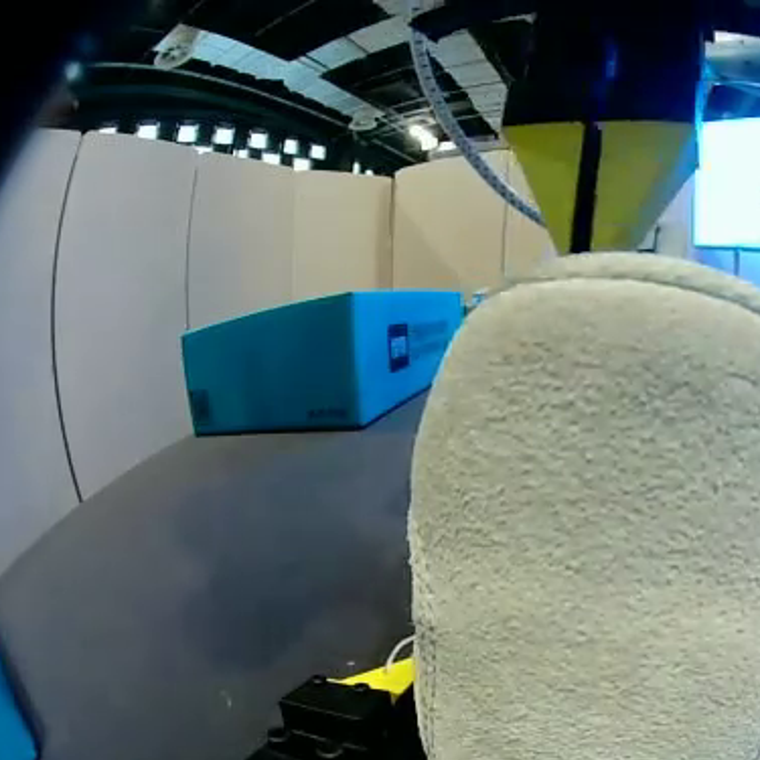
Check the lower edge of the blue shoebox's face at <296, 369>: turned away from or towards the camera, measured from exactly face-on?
away

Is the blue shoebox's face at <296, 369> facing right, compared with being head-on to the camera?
nope

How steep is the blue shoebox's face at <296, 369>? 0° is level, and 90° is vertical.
88 degrees

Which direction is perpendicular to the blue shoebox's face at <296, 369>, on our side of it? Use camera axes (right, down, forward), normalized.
(-0.45, 0.23, -0.87)

